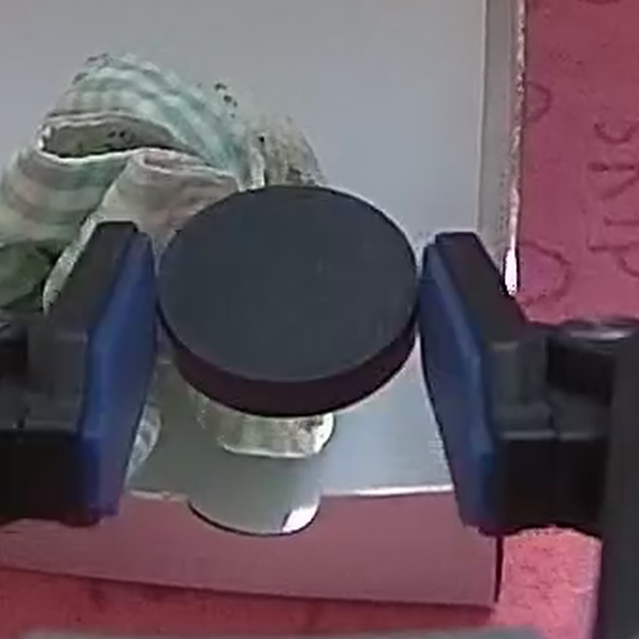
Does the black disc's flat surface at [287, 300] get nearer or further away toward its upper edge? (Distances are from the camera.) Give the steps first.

Normal (right, down, forward): x=-0.04, y=-0.58, z=-0.82
Result: Further away.

